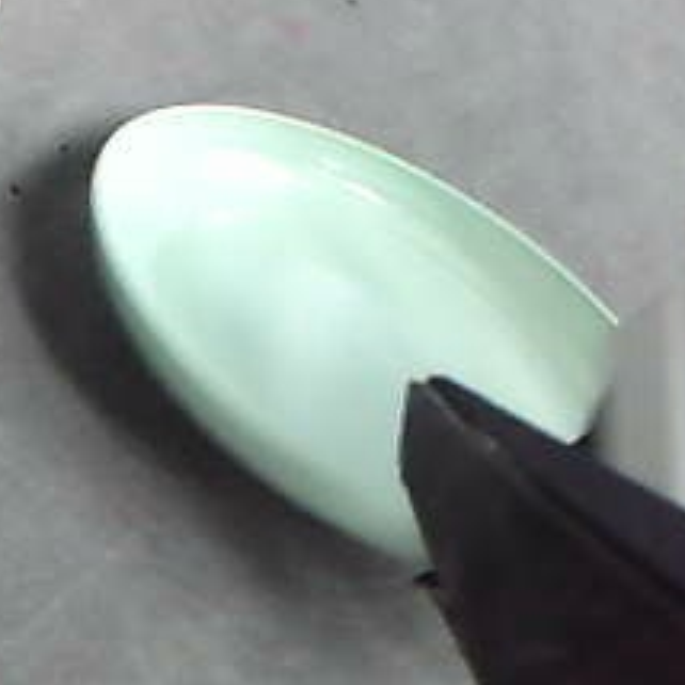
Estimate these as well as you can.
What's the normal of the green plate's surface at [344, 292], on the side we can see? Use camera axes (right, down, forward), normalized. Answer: [0.51, -0.49, -0.70]
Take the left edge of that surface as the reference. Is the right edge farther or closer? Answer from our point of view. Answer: farther
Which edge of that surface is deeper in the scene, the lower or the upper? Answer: upper
